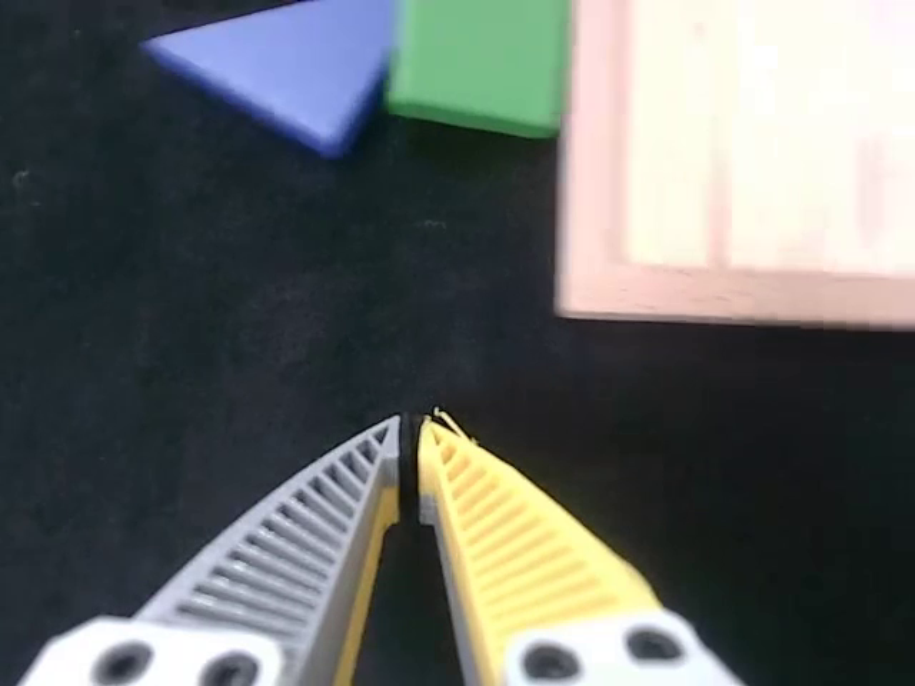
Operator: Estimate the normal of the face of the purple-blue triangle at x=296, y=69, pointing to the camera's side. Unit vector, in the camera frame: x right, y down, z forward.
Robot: (0.02, -0.13, -0.99)
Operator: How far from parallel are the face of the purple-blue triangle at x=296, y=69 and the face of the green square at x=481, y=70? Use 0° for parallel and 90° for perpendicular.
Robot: 6°
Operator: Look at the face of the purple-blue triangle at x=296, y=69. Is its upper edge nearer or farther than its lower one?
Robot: farther
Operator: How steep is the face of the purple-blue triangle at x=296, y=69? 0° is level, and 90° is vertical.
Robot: 4°
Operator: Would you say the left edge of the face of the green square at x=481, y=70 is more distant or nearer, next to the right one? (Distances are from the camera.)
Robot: nearer
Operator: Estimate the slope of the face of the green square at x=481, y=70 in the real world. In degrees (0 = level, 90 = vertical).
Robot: 6°
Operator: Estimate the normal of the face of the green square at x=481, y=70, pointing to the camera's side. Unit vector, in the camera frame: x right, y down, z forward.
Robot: (0.10, -0.07, -0.99)
